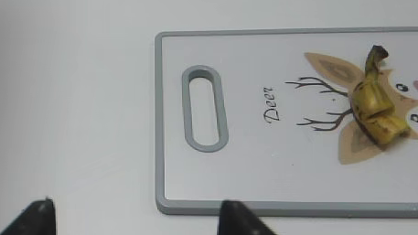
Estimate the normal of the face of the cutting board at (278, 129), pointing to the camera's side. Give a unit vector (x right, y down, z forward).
[0.08, -0.63, -0.77]
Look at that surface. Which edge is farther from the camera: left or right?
The right edge
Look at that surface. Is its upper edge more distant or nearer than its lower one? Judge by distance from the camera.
More distant
